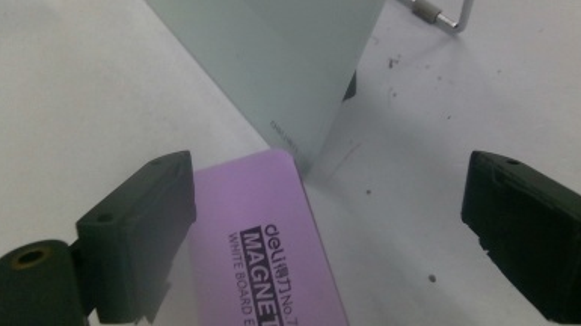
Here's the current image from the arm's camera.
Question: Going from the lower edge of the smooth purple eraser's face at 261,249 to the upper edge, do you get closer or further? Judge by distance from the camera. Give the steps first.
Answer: Normal (right, down, forward): [-0.09, -0.44, -0.89]
Result: further

